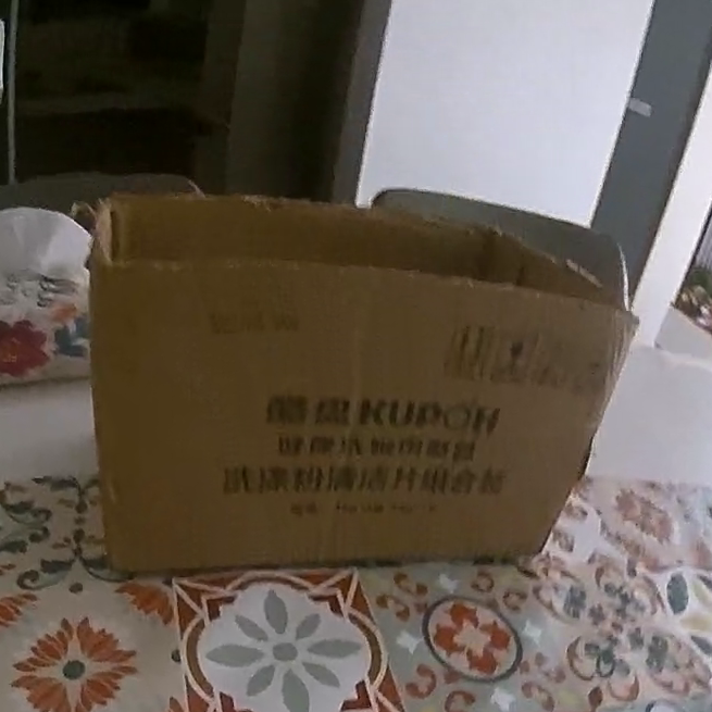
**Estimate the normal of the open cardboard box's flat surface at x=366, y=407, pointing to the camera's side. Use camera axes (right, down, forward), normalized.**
[0.25, 0.45, -0.86]

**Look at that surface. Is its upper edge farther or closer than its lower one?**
closer

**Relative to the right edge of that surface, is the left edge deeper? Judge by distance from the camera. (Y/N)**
N

